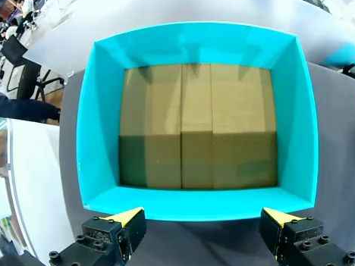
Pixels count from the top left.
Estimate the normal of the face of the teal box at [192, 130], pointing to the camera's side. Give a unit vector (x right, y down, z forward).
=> x=-0.15, y=-0.10, z=-0.98
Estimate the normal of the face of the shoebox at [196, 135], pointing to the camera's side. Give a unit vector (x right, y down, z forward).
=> x=-0.15, y=-0.10, z=-0.98
